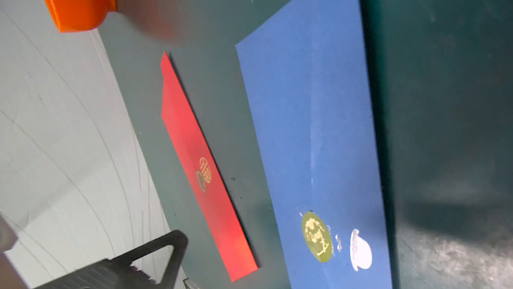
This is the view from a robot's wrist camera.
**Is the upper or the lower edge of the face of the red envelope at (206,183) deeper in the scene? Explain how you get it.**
Normal (right, down, forward): (-0.89, 0.16, -0.44)
Result: The lower edge.

